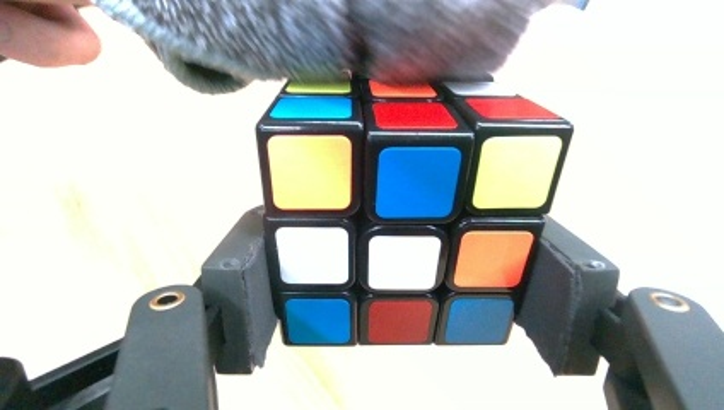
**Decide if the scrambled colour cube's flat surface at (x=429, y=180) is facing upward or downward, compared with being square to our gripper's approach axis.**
downward

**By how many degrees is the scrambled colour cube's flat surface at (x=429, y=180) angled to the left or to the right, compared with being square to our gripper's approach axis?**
0°

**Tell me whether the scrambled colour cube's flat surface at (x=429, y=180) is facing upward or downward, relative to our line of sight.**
downward

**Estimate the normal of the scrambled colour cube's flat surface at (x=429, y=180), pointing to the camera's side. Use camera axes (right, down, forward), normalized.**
x=0.01, y=0.46, z=-0.89

